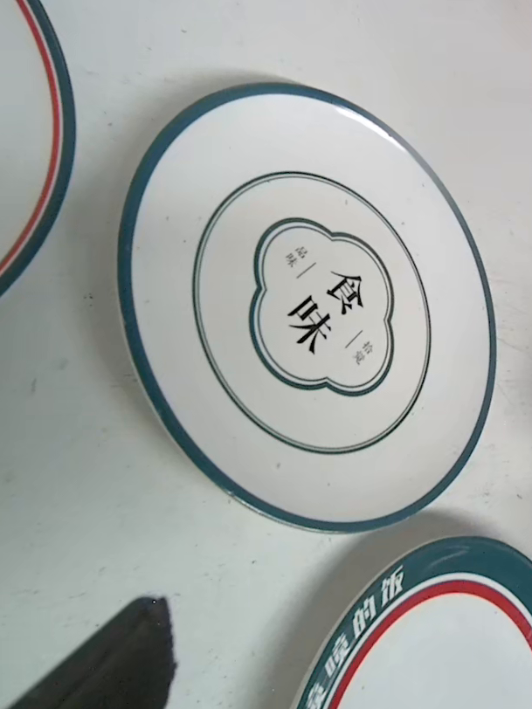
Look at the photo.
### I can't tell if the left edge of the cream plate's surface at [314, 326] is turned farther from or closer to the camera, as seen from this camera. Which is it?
closer to the camera

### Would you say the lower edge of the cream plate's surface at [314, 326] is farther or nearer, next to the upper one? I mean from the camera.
nearer

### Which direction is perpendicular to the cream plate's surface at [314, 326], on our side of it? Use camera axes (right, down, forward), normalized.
[0.48, -0.23, -0.85]

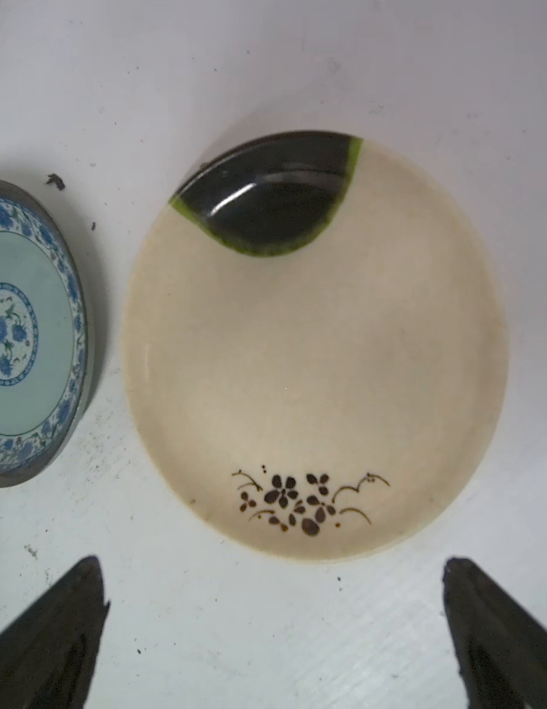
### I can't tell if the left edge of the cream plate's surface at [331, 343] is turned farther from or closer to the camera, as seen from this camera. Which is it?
farther from the camera

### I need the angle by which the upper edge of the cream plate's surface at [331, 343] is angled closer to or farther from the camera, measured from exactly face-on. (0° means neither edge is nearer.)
2 degrees closer to the camera

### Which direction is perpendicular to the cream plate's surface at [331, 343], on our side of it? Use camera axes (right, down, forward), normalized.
[-0.35, 0.06, -0.93]

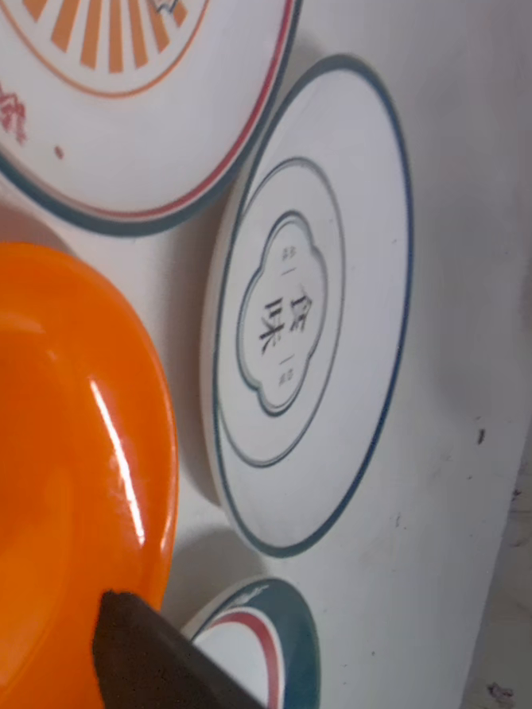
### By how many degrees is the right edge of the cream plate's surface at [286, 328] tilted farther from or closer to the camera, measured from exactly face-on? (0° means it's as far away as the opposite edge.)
70 degrees farther from the camera

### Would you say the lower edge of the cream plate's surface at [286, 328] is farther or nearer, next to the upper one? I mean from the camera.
farther

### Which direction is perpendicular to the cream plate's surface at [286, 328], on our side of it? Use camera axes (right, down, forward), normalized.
[0.92, 0.14, -0.36]

